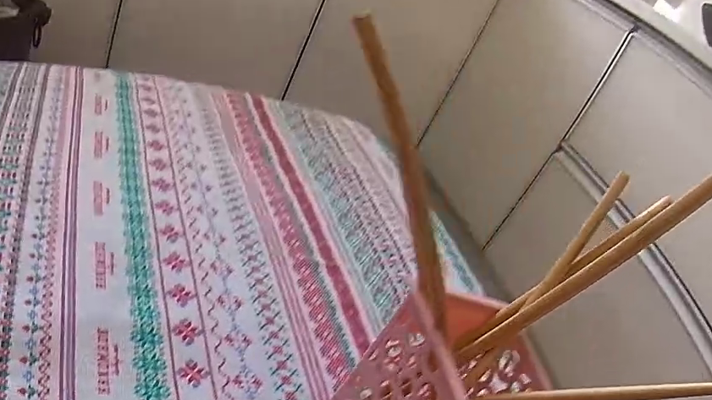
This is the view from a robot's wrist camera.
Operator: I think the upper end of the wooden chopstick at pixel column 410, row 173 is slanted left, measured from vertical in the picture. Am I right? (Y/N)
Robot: Y
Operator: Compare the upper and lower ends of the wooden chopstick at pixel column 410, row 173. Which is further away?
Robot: lower
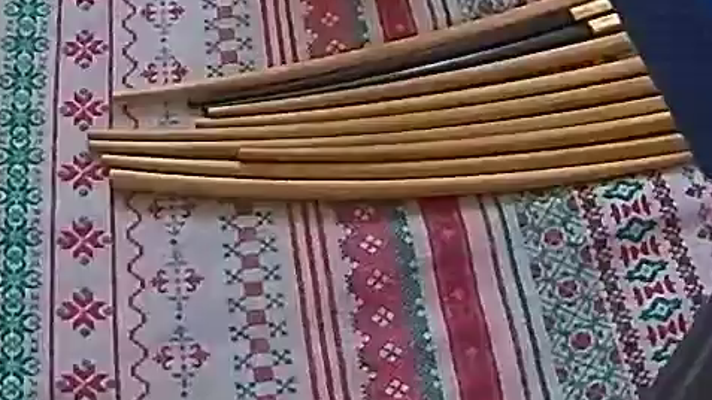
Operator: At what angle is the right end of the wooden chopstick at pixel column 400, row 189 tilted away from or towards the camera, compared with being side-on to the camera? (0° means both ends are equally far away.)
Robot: away by 10°
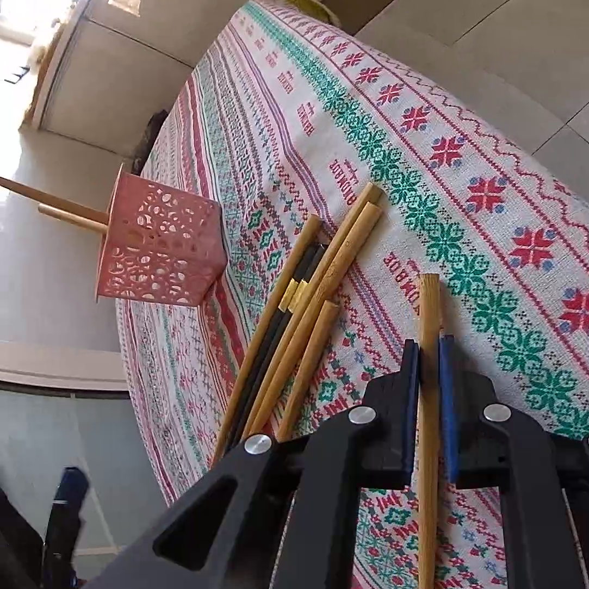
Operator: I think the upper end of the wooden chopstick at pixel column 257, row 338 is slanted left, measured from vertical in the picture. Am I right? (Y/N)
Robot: N
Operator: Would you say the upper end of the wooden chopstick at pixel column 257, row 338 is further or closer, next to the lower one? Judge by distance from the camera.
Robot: closer
